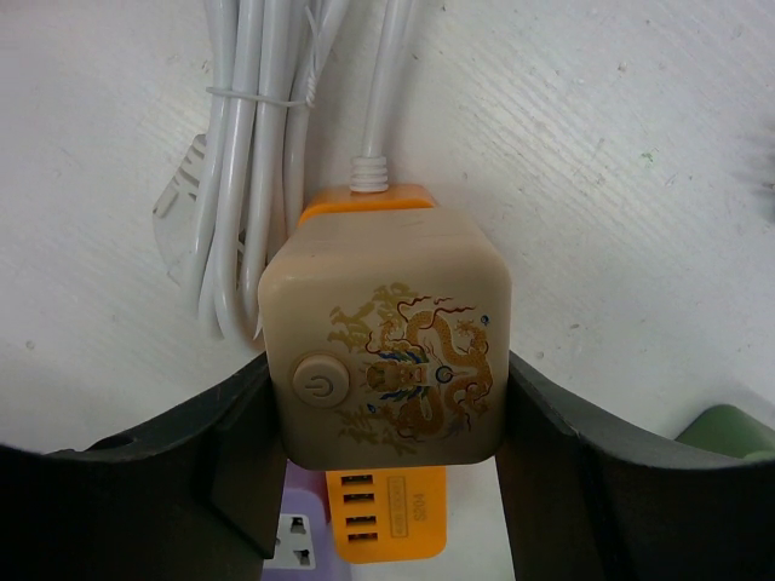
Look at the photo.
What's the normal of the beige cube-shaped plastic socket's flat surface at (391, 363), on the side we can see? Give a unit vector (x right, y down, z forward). (0.00, 0.29, -0.96)
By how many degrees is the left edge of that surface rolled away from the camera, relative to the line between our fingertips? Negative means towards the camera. -1
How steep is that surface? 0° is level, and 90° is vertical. 6 degrees
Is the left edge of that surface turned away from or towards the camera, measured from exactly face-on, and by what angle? 0 degrees
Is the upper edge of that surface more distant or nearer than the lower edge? Nearer
